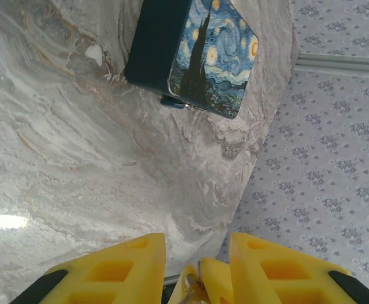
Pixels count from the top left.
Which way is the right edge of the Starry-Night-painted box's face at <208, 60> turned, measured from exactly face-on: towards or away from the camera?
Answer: Away from the camera
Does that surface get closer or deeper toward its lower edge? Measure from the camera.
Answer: Deeper
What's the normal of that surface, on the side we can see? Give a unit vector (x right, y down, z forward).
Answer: [0.76, 0.29, -0.58]
